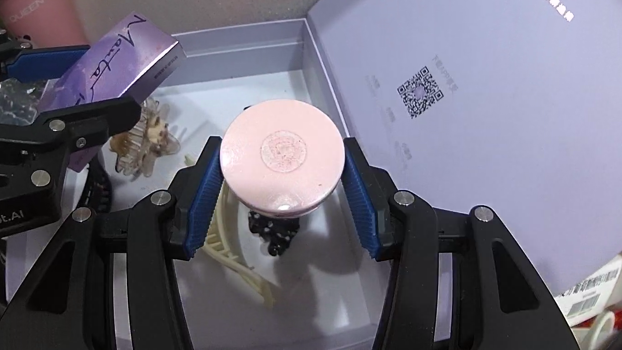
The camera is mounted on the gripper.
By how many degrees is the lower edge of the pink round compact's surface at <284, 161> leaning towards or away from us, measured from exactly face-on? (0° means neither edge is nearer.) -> 18° towards us
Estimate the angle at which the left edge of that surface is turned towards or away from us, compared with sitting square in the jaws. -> 2° away from us
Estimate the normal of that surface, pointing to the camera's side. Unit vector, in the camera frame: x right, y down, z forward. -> (0.06, -0.26, -0.96)
